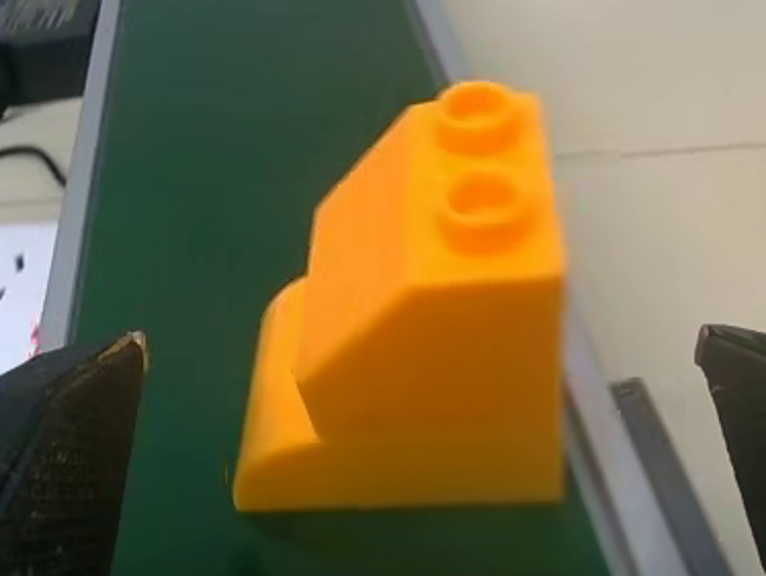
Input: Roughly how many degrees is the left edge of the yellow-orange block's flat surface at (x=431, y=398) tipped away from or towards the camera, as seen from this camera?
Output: 4° towards
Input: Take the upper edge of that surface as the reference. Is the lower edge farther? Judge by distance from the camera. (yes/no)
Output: yes
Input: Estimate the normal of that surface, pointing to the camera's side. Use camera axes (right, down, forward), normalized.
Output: [0.01, 0.77, -0.64]
